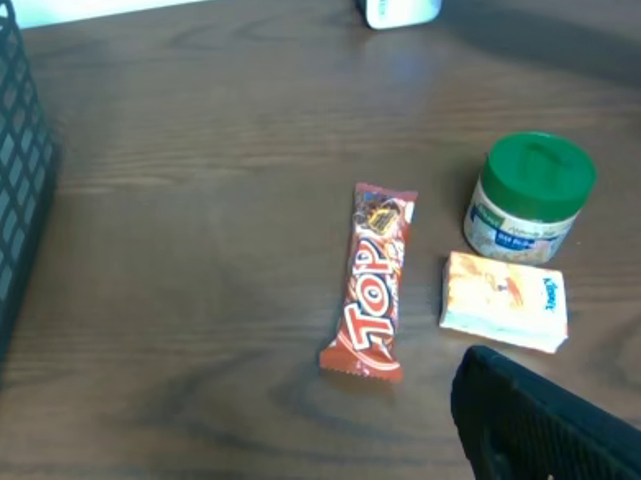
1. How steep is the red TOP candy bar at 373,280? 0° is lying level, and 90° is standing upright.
3°
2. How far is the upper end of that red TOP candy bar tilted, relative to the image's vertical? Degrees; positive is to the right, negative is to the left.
6
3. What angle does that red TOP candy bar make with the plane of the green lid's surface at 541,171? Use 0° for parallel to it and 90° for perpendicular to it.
1°
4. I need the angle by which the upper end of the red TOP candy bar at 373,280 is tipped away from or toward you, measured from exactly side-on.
away by 31°
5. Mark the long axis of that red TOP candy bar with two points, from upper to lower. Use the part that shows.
384,187 and 363,376
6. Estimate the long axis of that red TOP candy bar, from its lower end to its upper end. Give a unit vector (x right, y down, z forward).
[0.16, -0.82, 0.55]
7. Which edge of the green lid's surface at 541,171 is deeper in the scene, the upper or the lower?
upper
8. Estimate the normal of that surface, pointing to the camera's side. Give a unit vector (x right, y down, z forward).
[-0.01, -0.55, -0.84]
